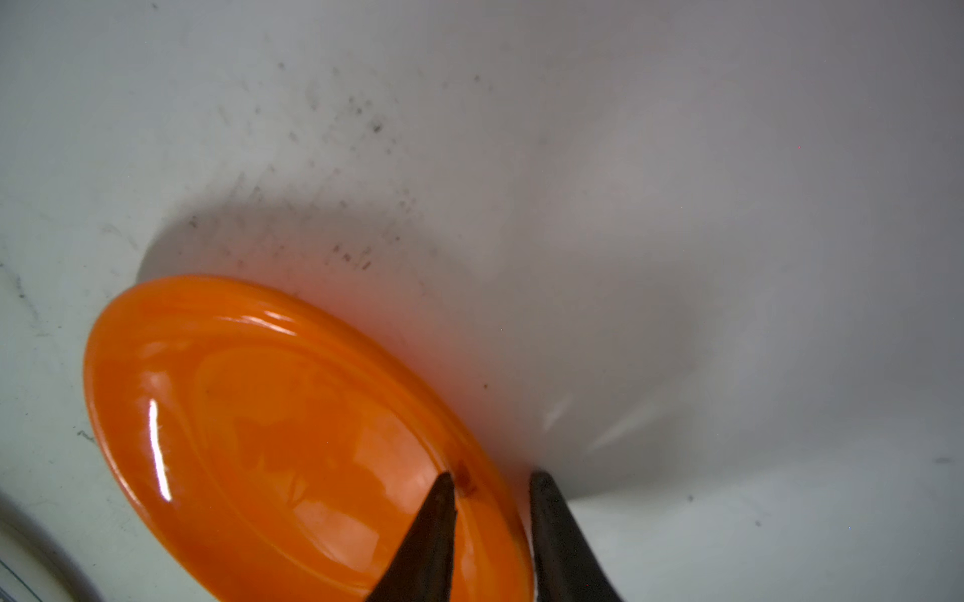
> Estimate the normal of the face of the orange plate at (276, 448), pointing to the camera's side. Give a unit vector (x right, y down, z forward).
x=-0.24, y=0.37, z=-0.90
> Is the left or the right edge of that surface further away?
The left edge.
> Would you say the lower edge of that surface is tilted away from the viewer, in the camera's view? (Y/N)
Y
